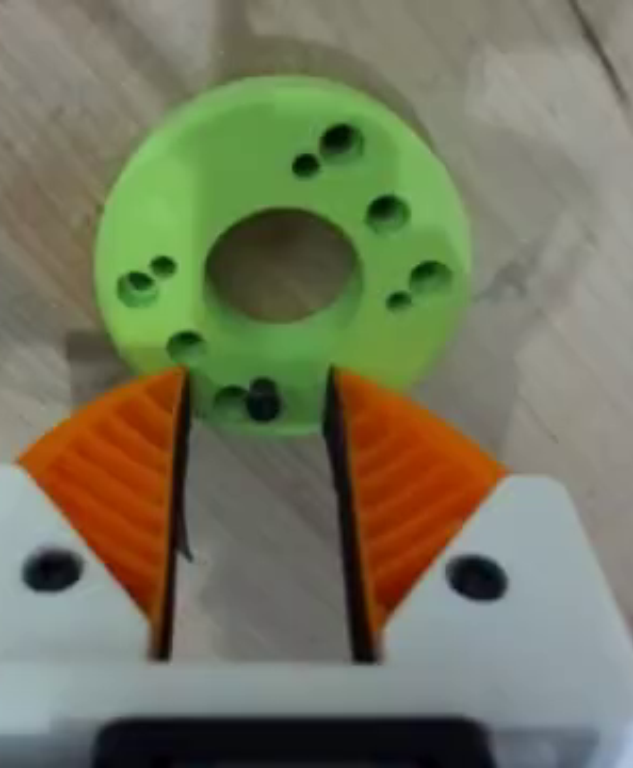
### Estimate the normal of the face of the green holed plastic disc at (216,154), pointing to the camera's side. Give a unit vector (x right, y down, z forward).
[0.06, 0.51, -0.86]

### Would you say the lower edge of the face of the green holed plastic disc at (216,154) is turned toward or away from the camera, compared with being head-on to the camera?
Away.

